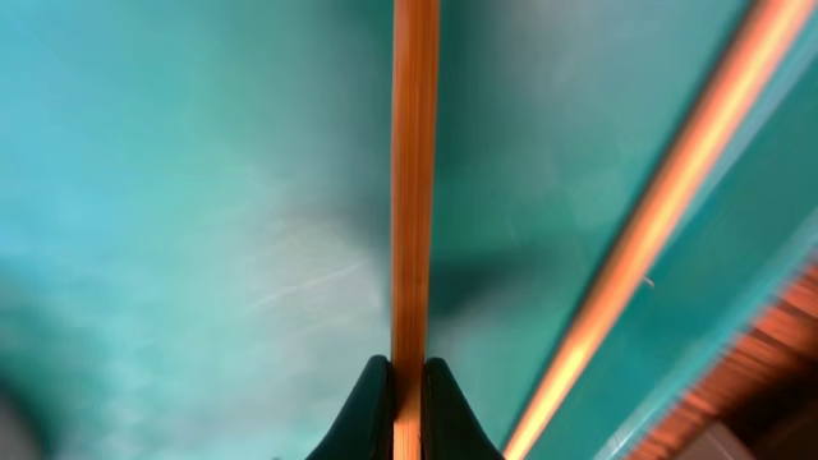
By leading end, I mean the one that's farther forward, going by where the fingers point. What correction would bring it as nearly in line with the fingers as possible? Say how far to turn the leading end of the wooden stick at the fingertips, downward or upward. Turn it 73° downward
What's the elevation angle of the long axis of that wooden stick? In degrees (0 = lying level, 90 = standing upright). 18°
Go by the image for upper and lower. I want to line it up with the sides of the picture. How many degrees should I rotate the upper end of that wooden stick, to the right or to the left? Turn it 1° to the left
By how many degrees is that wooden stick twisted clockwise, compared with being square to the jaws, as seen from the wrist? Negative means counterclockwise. 1
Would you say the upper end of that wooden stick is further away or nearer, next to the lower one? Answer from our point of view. Nearer
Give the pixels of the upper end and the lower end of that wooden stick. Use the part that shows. (416, 0) and (405, 459)
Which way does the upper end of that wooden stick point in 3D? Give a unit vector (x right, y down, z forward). [0.02, -0.99, -0.14]
